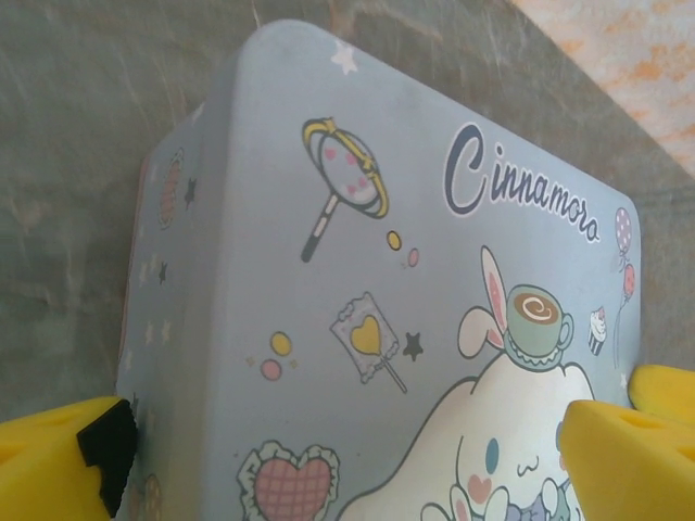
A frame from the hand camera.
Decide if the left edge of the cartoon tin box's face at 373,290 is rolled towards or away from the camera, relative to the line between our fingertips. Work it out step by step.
Normal (right, down, forward): x=0.59, y=-0.04, z=-0.80
Line between the fingertips: x=1.00, y=-0.02, z=-0.01
Result: Towards

